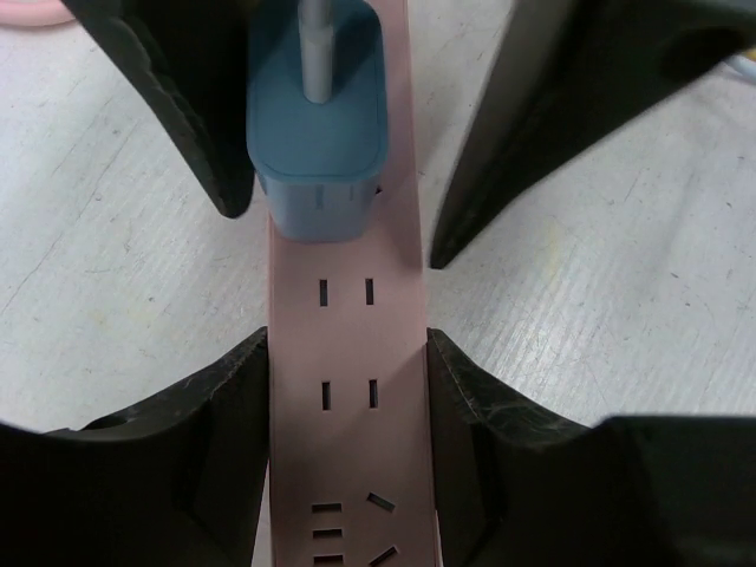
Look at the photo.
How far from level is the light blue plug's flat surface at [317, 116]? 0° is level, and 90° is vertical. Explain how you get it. Normal (right, down, forward): x=0.07, y=-0.14, z=-0.99
Up: x=0.05, y=-0.17, z=-0.98
Result: 2°
